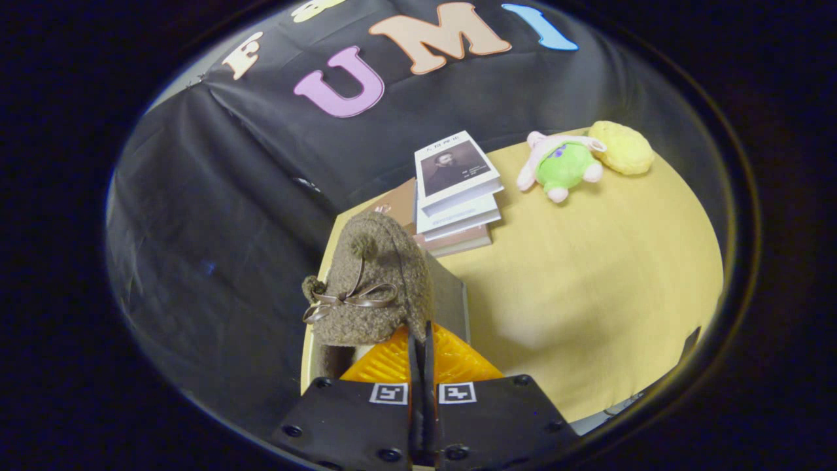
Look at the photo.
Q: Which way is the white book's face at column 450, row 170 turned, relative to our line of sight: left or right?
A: Left
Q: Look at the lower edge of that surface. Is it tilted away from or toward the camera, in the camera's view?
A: Toward
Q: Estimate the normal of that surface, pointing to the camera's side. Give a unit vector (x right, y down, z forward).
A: (-0.51, -0.53, -0.68)
